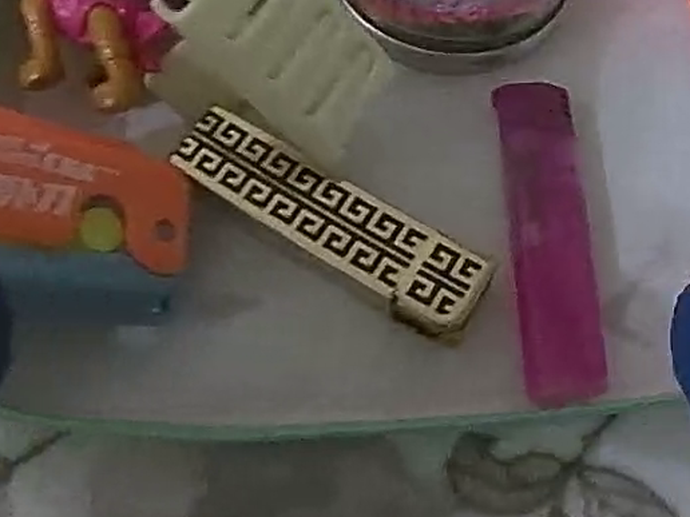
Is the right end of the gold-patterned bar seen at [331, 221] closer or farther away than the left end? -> Closer
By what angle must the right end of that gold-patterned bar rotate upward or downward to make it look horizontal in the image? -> Turn it 33 degrees upward
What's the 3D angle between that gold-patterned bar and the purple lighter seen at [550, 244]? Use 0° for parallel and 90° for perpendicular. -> 55 degrees
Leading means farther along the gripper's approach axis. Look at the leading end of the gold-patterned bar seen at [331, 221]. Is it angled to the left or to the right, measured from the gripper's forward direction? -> To the left
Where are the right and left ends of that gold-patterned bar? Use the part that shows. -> [475, 311] and [189, 128]
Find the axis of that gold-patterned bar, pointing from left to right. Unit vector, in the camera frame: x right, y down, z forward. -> [0.83, 0.54, -0.15]
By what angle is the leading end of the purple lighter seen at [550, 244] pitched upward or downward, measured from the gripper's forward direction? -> 41 degrees upward
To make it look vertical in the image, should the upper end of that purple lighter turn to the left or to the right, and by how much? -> Turn it 7 degrees to the right
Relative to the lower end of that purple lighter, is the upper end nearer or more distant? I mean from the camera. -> More distant
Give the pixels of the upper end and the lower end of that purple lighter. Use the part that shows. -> [529, 81] and [567, 407]
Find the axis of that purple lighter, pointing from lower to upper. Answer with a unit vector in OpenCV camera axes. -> [-0.01, -0.95, 0.32]
